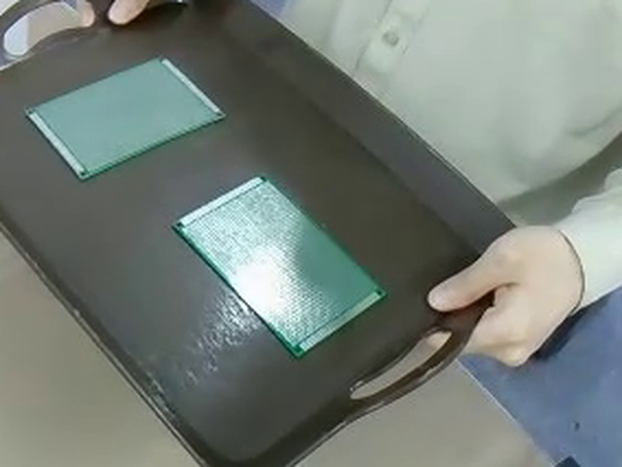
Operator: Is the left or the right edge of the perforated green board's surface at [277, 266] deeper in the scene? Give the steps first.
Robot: Normal (right, down, forward): (0.23, -0.63, -0.75)
Result: right
